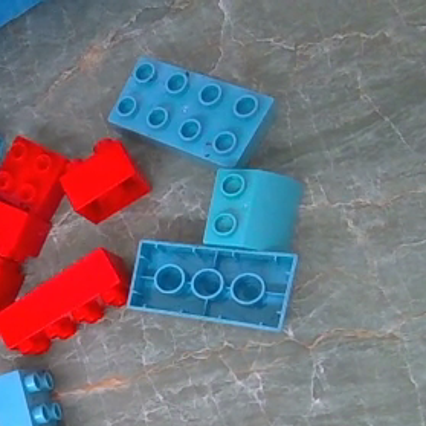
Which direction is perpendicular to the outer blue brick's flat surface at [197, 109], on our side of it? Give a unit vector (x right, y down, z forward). [-0.16, -0.20, -0.97]
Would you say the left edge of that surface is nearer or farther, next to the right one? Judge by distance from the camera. Farther.
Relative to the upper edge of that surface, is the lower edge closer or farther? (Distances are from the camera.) Closer.
